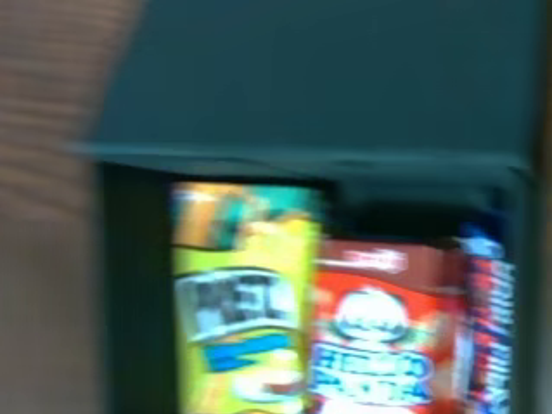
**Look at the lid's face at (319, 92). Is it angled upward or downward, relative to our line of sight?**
up

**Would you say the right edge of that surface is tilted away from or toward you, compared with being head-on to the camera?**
toward

